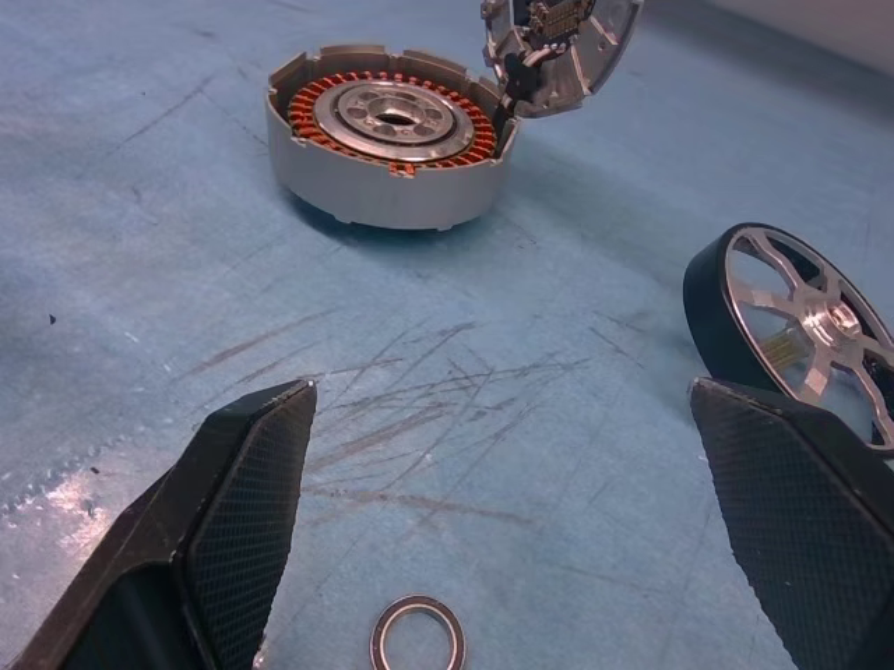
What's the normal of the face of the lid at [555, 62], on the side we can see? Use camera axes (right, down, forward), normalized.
(-0.66, 0.22, -0.72)
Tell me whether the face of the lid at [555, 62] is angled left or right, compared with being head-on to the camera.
left
